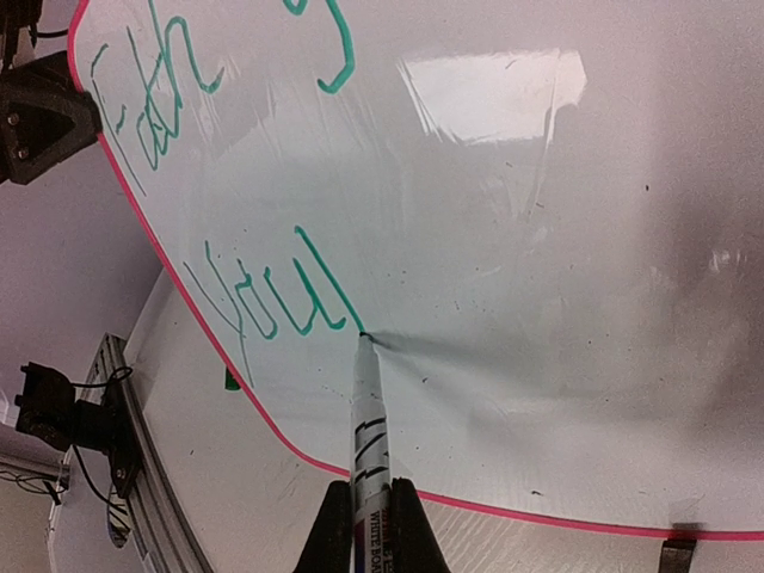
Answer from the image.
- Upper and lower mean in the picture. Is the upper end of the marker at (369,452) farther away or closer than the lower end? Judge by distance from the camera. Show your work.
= Ends: upper (367,332); lower (372,572)
Axis, lower to upper (right, down, forward): x=-0.04, y=-0.49, z=0.87
Result: Farther away
